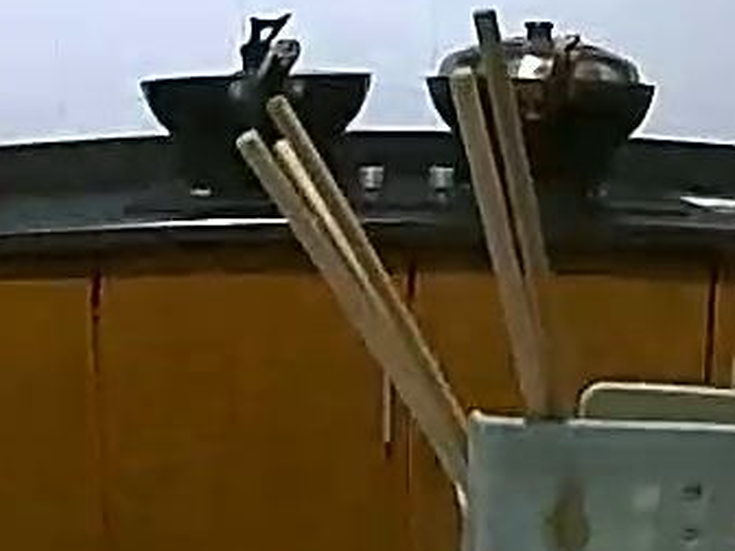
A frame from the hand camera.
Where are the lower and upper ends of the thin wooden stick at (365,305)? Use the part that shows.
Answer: (480,482) and (246,131)
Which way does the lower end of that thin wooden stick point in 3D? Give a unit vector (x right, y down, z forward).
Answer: [0.55, 0.83, -0.10]
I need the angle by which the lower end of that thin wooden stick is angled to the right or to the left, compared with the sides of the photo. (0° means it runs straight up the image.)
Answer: 34 degrees right.
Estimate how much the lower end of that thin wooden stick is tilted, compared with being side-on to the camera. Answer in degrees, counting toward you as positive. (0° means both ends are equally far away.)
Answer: 5
